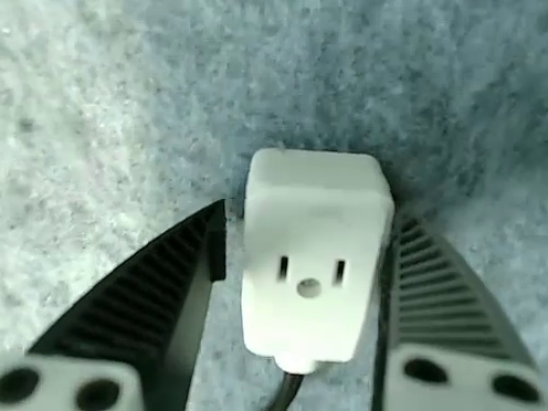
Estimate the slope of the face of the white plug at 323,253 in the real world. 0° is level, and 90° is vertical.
6 deg
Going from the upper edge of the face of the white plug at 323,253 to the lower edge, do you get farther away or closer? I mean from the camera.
farther away
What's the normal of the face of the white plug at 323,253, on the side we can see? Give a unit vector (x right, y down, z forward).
x=-0.07, y=0.59, z=-0.81
